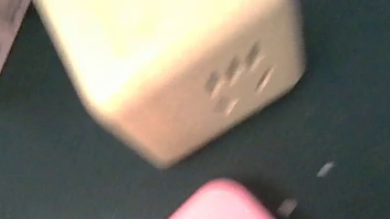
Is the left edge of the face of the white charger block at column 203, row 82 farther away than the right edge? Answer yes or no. no
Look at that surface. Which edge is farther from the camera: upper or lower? the lower edge
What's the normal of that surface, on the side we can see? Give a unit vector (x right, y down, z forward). (0.41, 0.76, -0.50)
